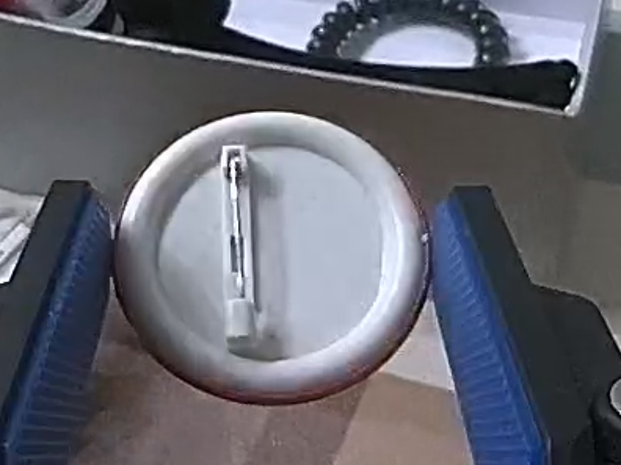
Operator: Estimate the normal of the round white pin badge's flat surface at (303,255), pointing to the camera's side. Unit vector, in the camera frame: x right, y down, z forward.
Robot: (0.04, -0.39, -0.92)
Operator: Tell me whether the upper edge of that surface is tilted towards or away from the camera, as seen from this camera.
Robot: Away.
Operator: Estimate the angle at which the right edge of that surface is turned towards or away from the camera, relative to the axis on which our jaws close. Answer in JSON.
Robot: {"direction": "none", "degrees": 0}
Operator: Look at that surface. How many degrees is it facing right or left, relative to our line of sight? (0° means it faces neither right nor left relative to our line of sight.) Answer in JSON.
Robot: {"direction": "right", "degrees": 2}
